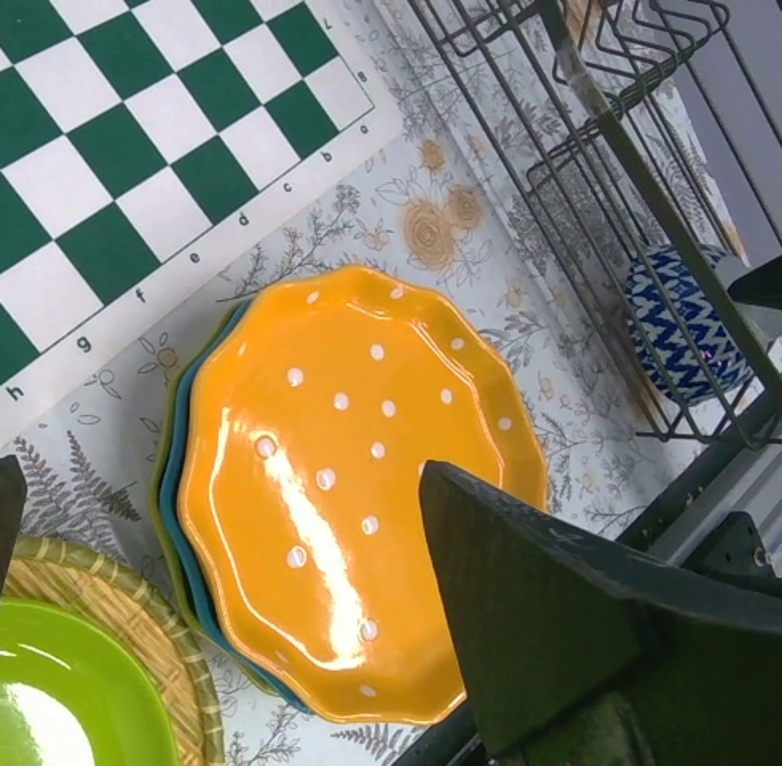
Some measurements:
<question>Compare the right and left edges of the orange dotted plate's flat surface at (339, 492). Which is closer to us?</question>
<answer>Left</answer>
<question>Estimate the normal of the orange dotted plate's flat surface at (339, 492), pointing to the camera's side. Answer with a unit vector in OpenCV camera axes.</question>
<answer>[0.65, -0.21, -0.73]</answer>
